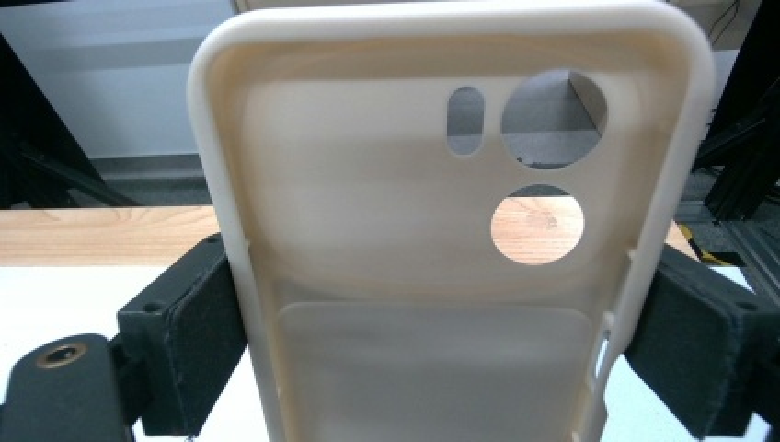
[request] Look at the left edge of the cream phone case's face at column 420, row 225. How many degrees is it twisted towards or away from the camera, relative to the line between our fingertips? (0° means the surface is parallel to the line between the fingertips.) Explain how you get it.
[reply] Normal (right, down, forward): (-0.03, 0.42, -0.91)
Line between the fingertips: (1.00, 0.01, 0.01)
Result: 2 degrees away
